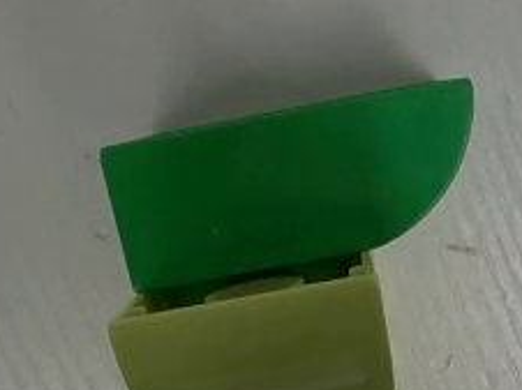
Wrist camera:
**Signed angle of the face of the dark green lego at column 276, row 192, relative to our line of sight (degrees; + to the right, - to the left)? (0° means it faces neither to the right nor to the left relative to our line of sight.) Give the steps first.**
Normal (right, down, forward): [-0.07, 0.11, -0.99]
Result: -3

